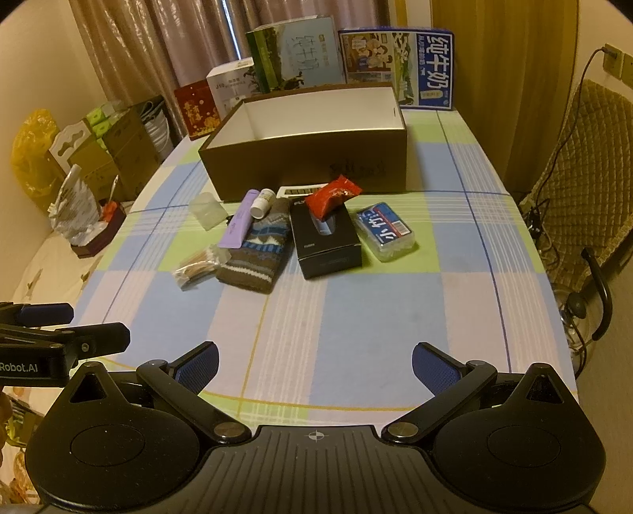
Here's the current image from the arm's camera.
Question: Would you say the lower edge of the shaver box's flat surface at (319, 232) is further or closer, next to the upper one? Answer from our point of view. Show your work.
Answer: Normal (right, down, forward): [-0.16, -0.66, -0.73]
Result: Closer.

